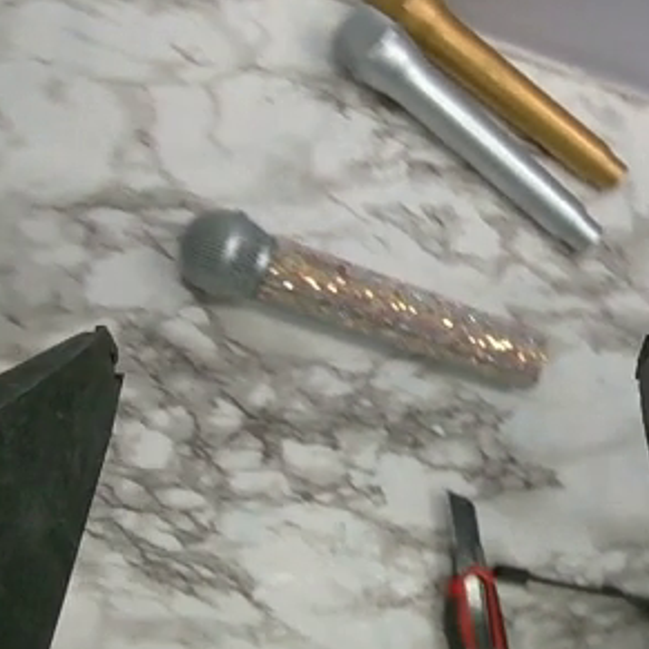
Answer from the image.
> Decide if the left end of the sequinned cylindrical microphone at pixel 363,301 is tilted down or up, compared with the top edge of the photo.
up
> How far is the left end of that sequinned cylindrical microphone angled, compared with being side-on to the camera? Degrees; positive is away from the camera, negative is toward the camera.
-18
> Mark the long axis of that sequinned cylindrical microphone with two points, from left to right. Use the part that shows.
181,235 and 543,365
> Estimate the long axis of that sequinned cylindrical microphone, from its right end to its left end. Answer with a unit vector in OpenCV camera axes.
[-0.91, -0.32, -0.27]
